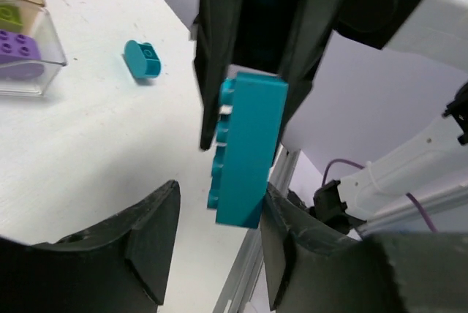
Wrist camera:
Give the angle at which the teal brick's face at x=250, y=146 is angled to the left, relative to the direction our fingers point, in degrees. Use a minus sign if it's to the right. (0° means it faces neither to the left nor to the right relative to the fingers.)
-2

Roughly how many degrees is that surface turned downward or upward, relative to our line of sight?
16° down

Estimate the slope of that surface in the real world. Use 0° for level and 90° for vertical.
66°

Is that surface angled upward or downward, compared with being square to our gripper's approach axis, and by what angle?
33° up

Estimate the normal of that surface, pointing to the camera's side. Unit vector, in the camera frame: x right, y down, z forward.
[0.03, 0.31, -0.95]

